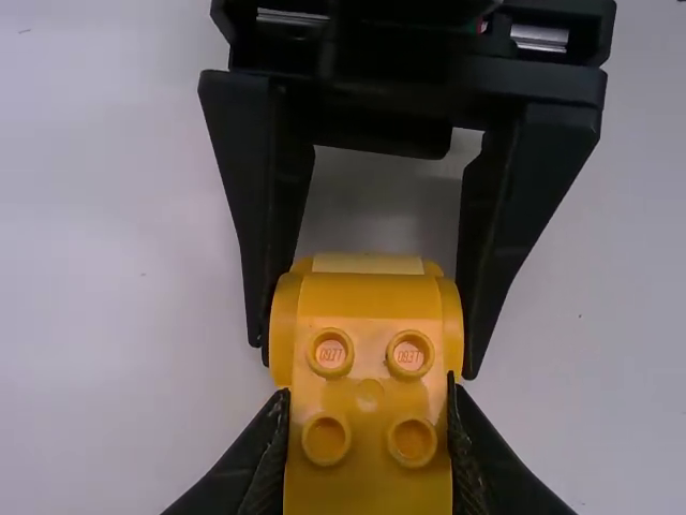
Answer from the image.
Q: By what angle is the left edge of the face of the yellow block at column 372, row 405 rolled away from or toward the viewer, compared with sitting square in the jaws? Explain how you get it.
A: Normal (right, down, forward): (-0.05, -0.41, -0.91)
Line between the fingertips: (1.00, -0.01, -0.03)
Result: away by 1°
